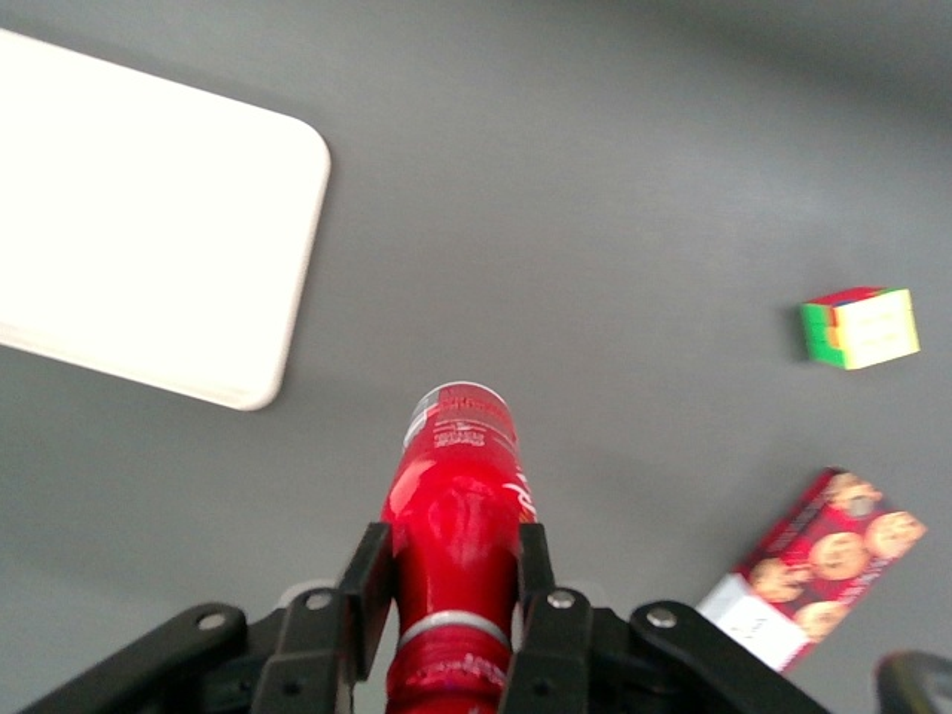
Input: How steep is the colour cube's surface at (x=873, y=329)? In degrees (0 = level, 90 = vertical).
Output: 1 deg
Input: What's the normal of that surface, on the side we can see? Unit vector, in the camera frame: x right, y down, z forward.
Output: [-0.02, 0.15, -0.99]
